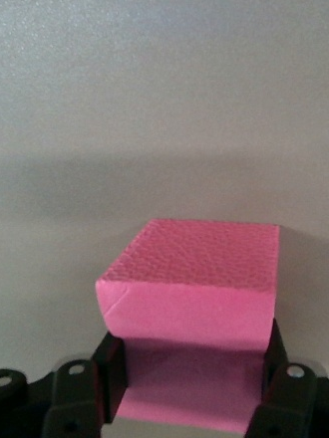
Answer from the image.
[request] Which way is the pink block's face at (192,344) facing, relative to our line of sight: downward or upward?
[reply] downward
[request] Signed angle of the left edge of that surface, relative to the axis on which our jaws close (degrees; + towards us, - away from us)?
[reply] -6
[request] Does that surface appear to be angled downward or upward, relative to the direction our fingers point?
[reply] downward
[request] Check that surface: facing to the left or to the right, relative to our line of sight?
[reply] to the left
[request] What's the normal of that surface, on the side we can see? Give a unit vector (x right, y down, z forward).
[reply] x=-0.24, y=0.36, z=-0.90
